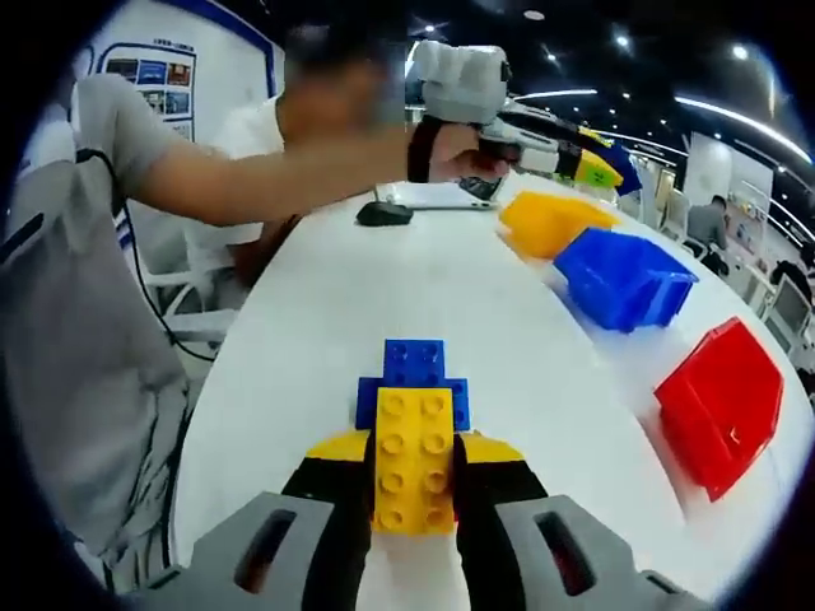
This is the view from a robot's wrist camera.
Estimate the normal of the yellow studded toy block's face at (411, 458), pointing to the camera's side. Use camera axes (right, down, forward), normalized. [-0.01, -0.56, -0.83]
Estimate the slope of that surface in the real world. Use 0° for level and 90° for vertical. 20°
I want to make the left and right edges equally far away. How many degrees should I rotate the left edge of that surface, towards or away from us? 0°
